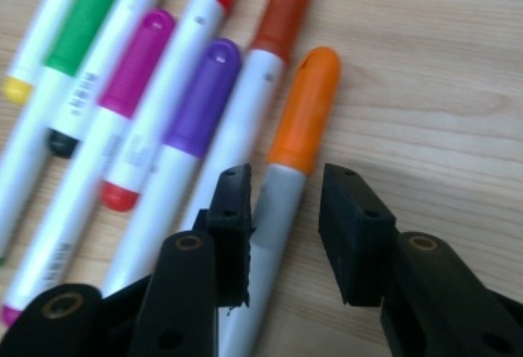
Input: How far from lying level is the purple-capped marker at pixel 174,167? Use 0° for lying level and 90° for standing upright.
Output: 2°
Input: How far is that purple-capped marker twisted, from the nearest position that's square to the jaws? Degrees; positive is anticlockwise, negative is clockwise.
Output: -24
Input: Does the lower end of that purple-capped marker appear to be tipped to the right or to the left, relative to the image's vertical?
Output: To the left
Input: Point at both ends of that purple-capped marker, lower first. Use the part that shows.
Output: 116,299 and 229,41
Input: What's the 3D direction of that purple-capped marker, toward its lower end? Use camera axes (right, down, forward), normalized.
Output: [-0.39, 0.92, -0.06]
